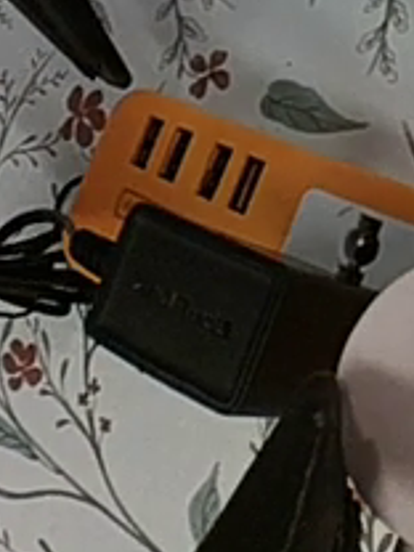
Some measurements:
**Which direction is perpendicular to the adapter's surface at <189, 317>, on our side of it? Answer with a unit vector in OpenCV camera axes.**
x=-0.55, y=-0.15, z=-0.82

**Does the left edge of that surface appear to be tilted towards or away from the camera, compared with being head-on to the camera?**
Away

